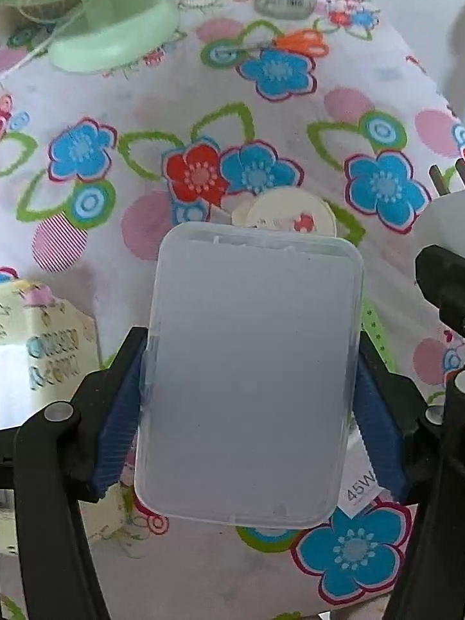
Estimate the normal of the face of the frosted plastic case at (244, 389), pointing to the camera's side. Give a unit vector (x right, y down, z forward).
(-0.04, -0.07, -1.00)
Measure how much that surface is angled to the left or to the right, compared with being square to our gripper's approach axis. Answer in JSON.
{"direction": "left", "degrees": 2}
